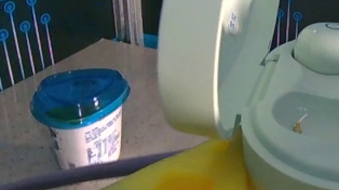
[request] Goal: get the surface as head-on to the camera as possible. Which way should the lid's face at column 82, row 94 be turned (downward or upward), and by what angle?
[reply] Turn it 49° down
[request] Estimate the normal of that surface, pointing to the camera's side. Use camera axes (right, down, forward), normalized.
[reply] (0.04, -0.75, -0.66)
